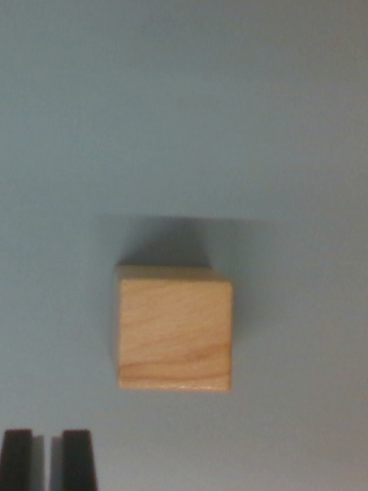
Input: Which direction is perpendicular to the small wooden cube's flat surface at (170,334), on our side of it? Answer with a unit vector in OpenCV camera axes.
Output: (0.14, 0.10, -0.98)
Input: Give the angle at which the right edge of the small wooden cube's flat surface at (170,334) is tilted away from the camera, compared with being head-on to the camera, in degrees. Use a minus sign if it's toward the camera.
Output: 7
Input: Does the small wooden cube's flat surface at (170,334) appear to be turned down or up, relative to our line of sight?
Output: Down.
